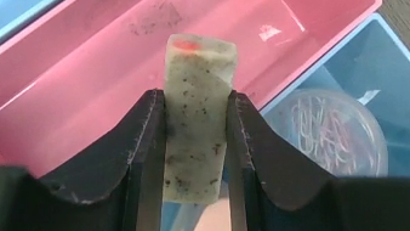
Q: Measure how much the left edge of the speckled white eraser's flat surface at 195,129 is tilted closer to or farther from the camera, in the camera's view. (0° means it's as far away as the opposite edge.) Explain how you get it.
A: Normal (right, down, forward): [0.02, 0.54, -0.84]
Result: 0 degrees
